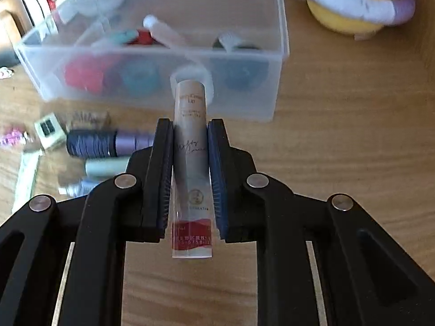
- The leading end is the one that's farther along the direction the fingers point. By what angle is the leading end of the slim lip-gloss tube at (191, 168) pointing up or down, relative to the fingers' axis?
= up by 34°
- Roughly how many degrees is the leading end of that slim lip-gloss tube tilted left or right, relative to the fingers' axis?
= left by 1°
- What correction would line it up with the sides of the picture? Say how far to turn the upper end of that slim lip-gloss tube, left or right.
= turn it right by 2°
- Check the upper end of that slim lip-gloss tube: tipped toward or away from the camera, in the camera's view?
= away from the camera
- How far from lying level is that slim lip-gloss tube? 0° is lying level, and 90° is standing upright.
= 12°
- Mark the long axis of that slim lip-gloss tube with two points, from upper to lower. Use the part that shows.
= (188, 77) and (194, 258)
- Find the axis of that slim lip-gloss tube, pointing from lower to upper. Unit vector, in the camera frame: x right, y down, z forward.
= [-0.07, -0.94, 0.34]
